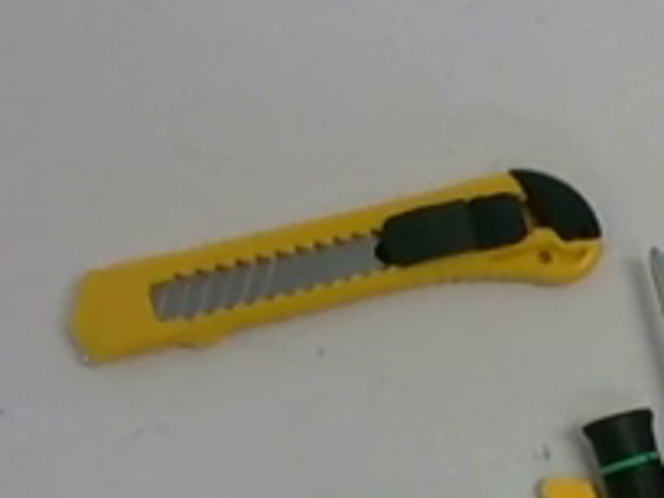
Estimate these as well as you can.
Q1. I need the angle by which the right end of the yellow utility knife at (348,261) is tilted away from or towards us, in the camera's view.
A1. towards by 2°

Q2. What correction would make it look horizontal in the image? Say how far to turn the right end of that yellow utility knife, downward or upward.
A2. turn it down by 13°

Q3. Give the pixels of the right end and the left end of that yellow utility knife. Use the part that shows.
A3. (594,203) and (69,326)

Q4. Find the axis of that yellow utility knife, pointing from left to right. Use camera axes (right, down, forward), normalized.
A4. (0.96, -0.26, -0.04)

